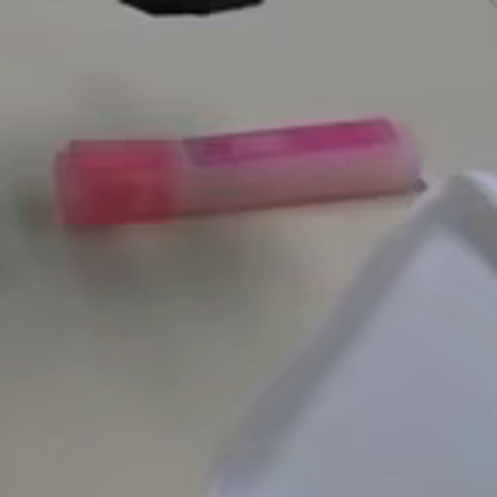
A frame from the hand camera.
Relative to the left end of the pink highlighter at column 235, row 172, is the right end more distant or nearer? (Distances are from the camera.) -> more distant
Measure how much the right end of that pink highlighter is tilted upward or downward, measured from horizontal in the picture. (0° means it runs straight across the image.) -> 5 degrees up
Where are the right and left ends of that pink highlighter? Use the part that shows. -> column 422, row 156 and column 56, row 188
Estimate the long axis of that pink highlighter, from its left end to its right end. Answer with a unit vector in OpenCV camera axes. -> (0.95, -0.06, 0.32)
